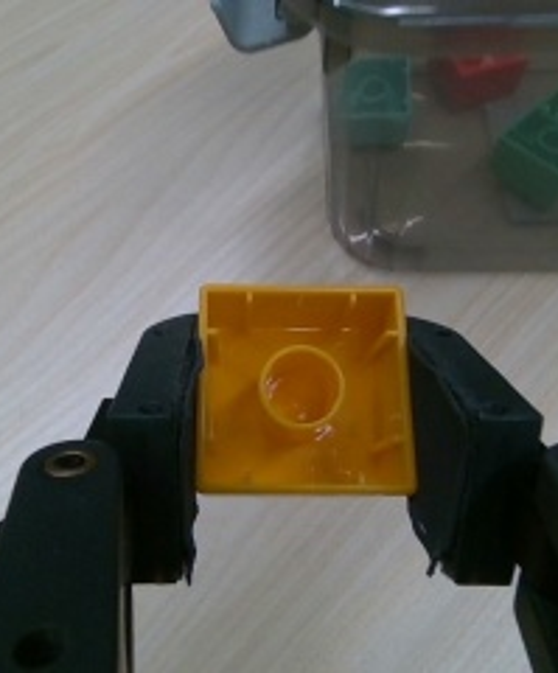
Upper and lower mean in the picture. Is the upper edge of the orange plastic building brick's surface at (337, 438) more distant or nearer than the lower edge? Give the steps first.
Normal (right, down, forward): (0.08, -0.46, -0.88)
Result: more distant
